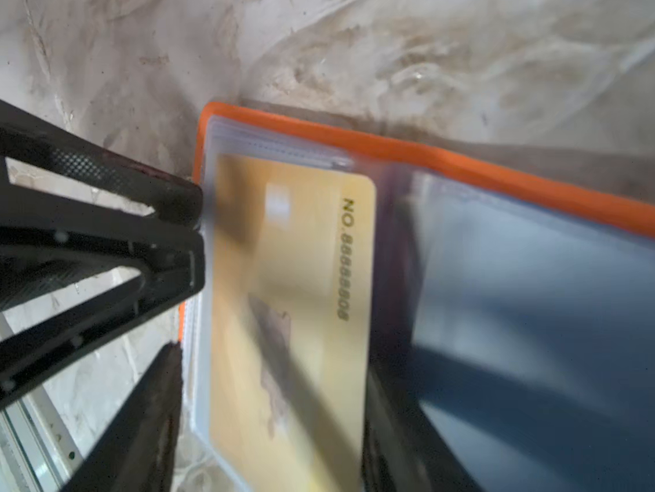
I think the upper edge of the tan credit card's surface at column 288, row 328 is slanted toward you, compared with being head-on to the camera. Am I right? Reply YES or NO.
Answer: YES
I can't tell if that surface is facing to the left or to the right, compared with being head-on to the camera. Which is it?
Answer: left
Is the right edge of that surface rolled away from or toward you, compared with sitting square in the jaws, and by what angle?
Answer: toward by 44°
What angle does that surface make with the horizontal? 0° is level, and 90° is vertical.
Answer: 6°
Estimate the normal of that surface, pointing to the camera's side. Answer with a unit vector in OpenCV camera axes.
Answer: (-0.57, 0.23, -0.79)
